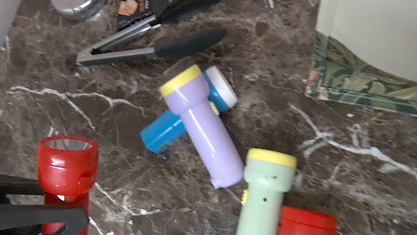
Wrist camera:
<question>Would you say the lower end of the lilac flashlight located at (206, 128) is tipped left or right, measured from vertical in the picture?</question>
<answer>right</answer>
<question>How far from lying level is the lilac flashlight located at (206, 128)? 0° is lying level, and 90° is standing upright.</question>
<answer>33°</answer>
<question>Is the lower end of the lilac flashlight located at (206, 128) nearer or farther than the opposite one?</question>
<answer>farther</answer>
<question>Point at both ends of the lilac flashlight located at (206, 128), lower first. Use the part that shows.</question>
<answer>(236, 183) and (177, 75)</answer>
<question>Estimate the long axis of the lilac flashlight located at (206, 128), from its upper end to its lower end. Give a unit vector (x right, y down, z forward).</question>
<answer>x=0.49, y=0.85, z=0.18</answer>
